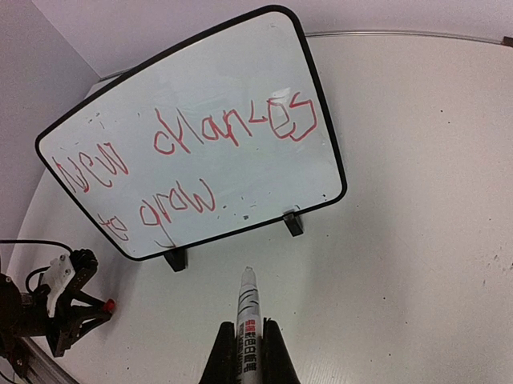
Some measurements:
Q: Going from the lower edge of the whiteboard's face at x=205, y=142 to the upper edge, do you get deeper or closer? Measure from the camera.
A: Closer.
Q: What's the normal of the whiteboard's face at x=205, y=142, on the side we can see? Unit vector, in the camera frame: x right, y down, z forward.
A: x=0.04, y=0.64, z=-0.77
